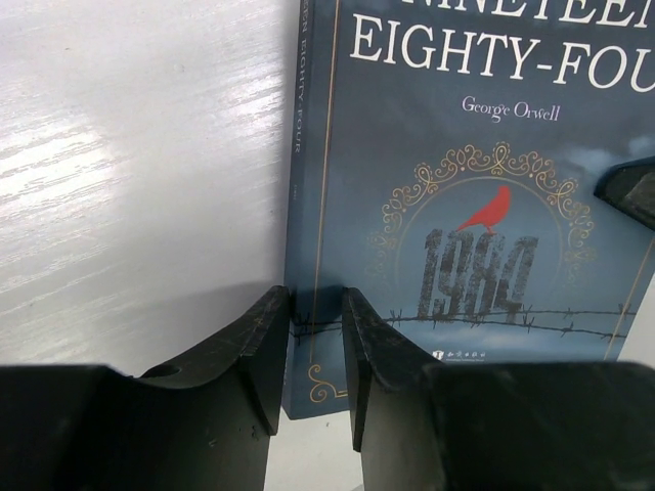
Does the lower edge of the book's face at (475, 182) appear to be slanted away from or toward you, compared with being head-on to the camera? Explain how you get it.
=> Normal (right, down, forward): x=0.13, y=0.30, z=-0.94
Result: away
